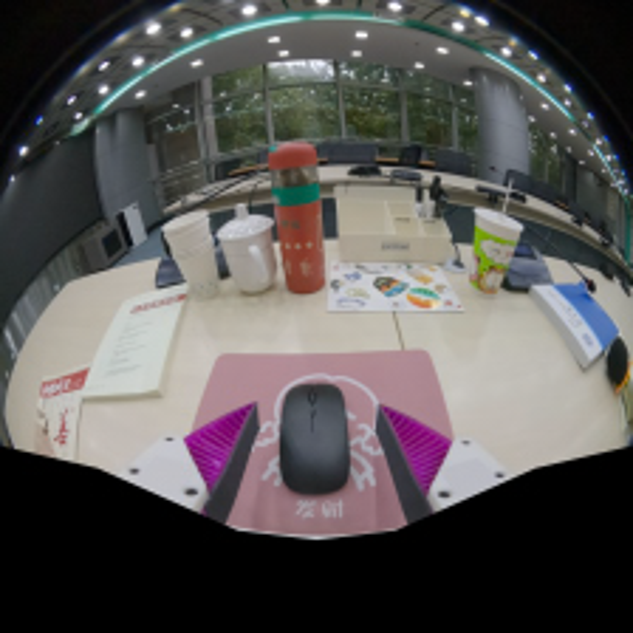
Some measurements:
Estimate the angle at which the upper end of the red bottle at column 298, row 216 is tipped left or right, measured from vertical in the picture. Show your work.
Ends: upper column 292, row 142; lower column 306, row 293
Result: left by 6 deg
